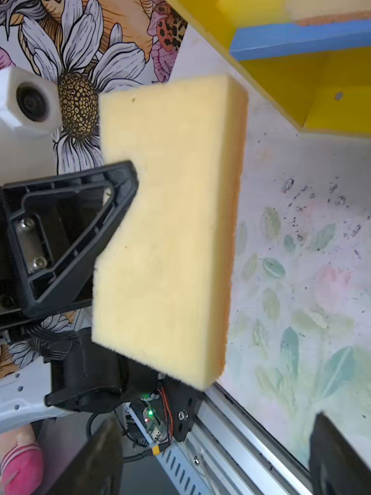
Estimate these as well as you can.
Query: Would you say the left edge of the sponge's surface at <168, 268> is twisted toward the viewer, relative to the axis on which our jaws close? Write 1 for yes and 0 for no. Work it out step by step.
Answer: Normal (right, down, forward): [-0.56, 0.07, -0.82]
Line between the fingertips: [1.00, 0.00, -0.08]
Result: 0
